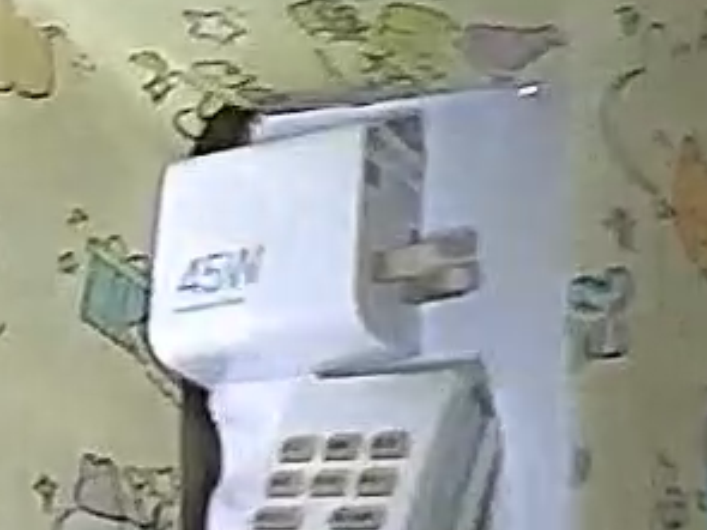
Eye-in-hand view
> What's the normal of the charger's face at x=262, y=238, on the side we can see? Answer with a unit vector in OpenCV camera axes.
(-0.50, -0.33, -0.80)
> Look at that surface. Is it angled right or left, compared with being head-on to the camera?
left
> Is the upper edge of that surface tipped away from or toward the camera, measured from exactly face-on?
away
